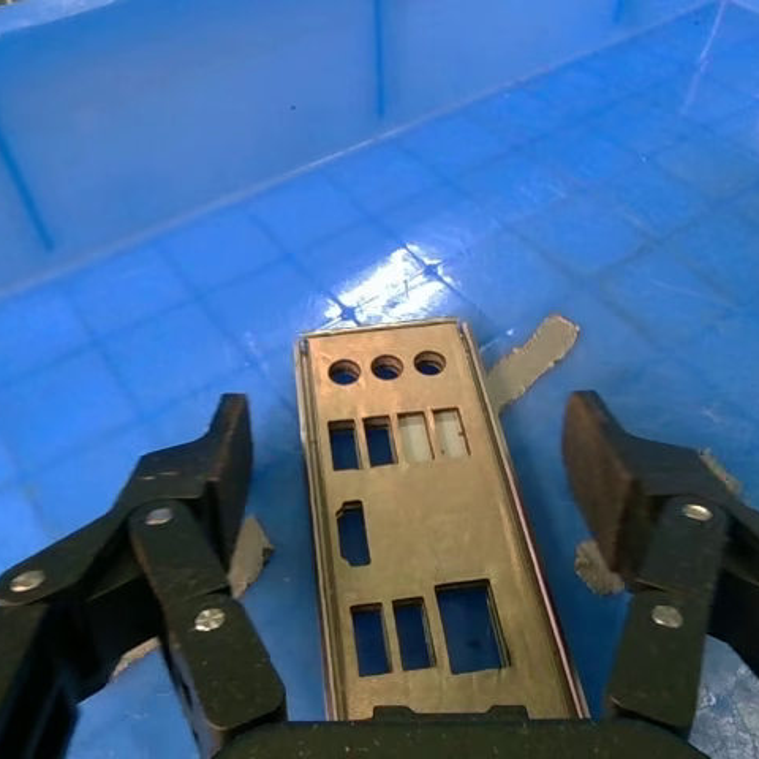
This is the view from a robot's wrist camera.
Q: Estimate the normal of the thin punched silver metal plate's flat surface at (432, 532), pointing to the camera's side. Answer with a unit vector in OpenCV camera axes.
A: (-0.01, -0.61, -0.79)
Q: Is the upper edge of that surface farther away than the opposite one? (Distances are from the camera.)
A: yep
